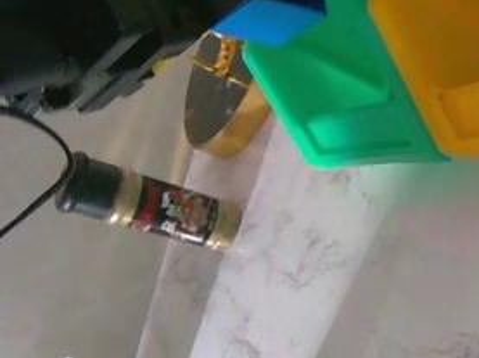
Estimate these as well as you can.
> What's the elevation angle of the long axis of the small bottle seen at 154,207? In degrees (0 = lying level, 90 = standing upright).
86 degrees
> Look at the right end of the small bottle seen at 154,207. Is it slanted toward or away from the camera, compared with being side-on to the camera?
Away
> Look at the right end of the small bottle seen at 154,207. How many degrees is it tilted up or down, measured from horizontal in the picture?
Down by 16 degrees
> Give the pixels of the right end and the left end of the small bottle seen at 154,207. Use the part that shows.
237,230 and 61,180
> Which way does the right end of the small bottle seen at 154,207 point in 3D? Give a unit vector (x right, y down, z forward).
(0.91, 0.30, 0.28)
